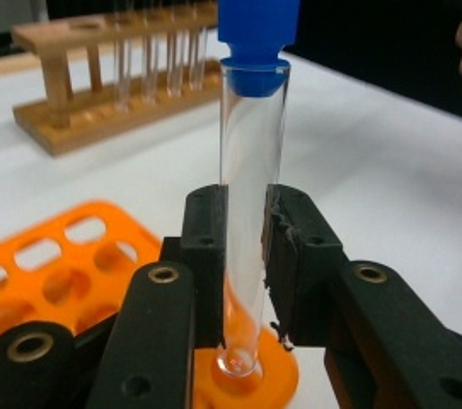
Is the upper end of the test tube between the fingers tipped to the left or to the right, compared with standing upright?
to the left
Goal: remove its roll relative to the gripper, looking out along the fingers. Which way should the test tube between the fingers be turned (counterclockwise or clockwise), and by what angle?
0 degrees
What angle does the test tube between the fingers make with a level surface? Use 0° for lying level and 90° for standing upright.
75 degrees
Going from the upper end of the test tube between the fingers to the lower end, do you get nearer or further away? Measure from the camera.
further away
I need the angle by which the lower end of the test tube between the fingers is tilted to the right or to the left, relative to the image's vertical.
3 degrees to the left
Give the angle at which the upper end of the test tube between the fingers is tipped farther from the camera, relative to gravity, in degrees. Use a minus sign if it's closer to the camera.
12
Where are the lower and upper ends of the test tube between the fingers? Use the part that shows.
(238, 377) and (256, 60)
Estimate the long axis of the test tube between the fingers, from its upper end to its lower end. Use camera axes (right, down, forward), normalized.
[-0.03, 0.89, 0.46]
